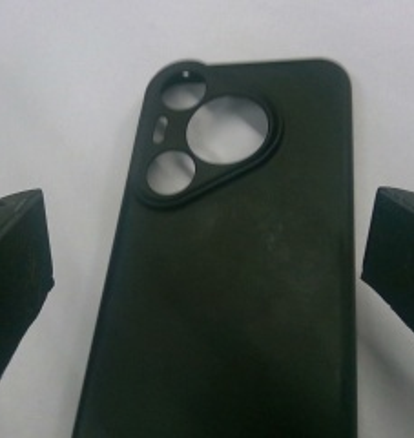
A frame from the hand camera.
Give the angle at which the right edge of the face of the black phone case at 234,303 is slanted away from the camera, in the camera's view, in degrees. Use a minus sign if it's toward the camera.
-7
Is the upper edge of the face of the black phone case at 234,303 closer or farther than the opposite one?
Farther
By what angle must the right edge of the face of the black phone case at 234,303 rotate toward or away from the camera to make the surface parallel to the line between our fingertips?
Turn it away from the camera by 15 degrees
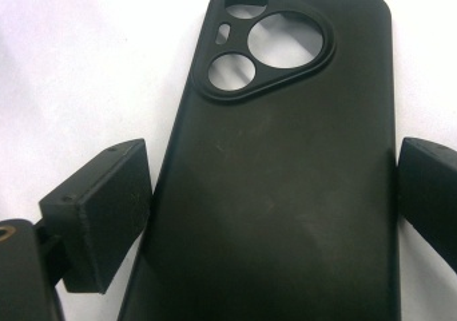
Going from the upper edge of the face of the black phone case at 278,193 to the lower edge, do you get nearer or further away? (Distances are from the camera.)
Nearer
